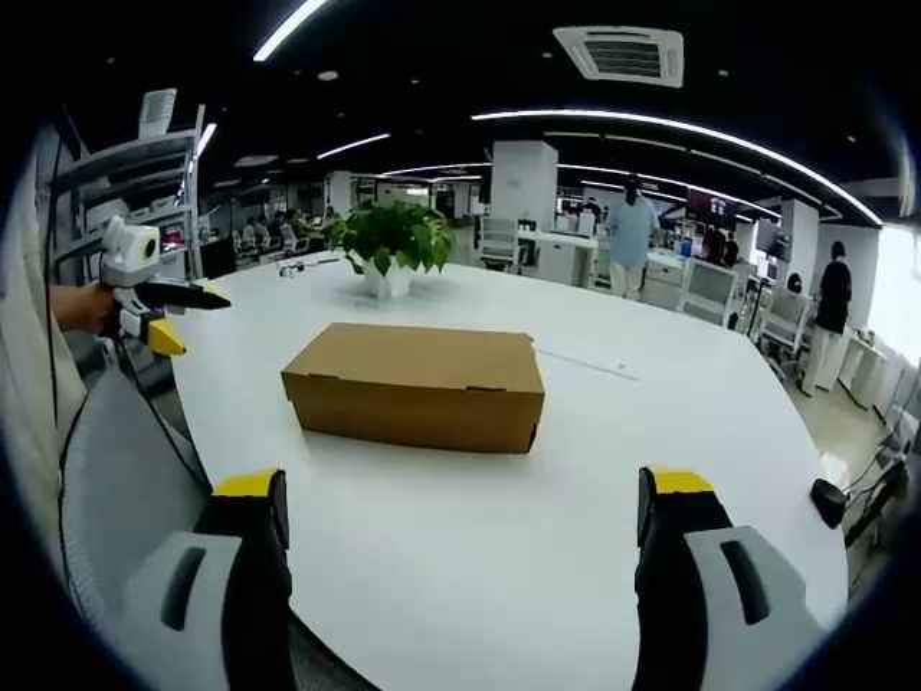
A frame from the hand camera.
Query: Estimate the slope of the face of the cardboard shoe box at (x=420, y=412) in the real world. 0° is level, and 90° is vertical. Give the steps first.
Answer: Normal (right, down, forward): [-0.08, 0.46, -0.88]
Up: [0.03, -0.90, -0.44]
Result: 88 degrees.
